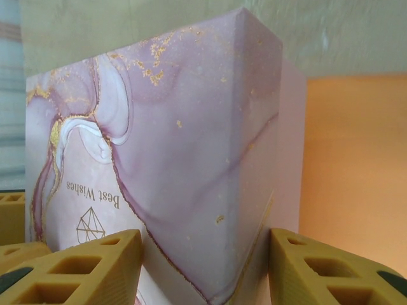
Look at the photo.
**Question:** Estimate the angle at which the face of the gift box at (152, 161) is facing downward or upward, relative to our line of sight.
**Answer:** Down by 5°

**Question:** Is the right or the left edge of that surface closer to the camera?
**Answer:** Right

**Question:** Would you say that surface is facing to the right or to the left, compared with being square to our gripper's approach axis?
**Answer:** Left

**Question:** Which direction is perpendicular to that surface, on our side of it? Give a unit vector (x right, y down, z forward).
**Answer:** (-0.60, 0.03, -0.80)

